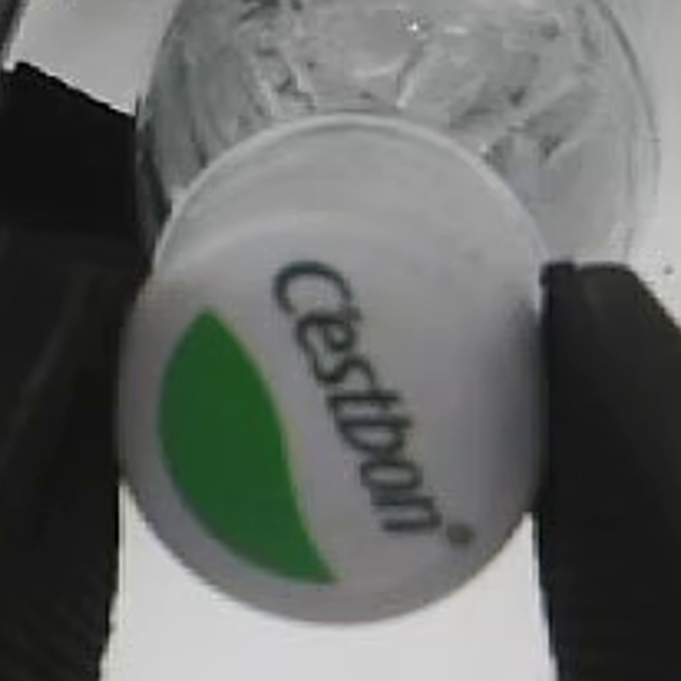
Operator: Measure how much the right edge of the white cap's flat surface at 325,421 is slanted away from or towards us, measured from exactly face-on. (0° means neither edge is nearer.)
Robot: 6° towards us
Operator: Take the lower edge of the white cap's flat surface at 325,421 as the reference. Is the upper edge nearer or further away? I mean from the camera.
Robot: nearer
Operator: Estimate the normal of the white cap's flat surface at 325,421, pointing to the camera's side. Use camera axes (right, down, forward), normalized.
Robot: x=-0.10, y=0.28, z=-0.96
